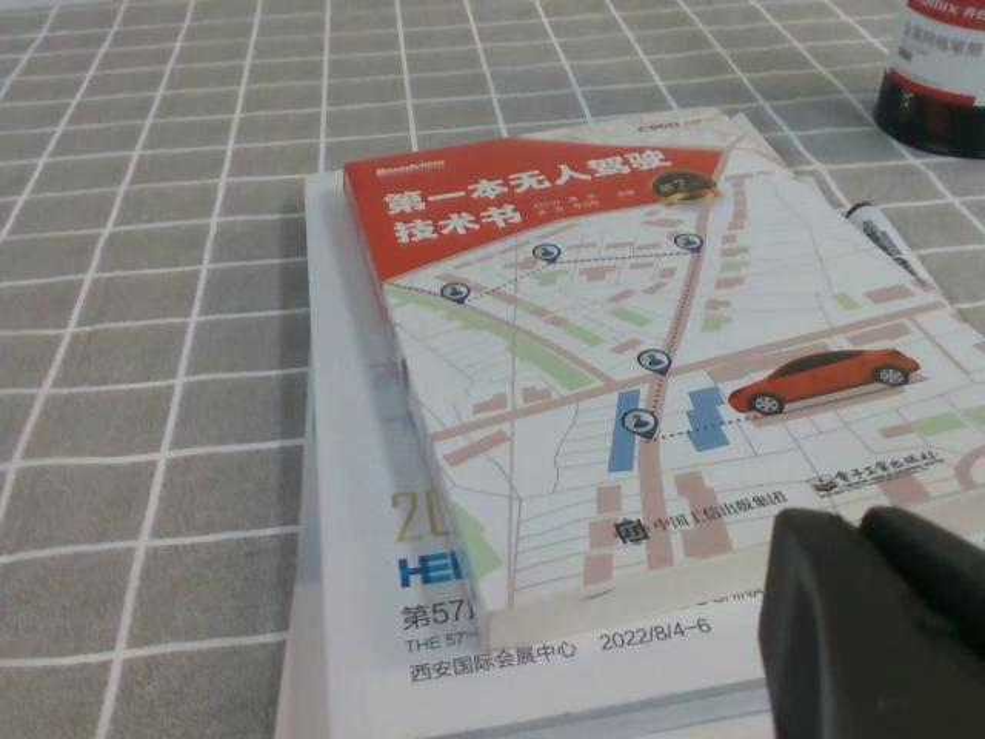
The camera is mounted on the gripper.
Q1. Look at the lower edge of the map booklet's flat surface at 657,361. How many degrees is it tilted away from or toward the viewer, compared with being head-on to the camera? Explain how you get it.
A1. Normal (right, down, forward): (-0.05, -0.77, -0.64)
Result: toward by 51°

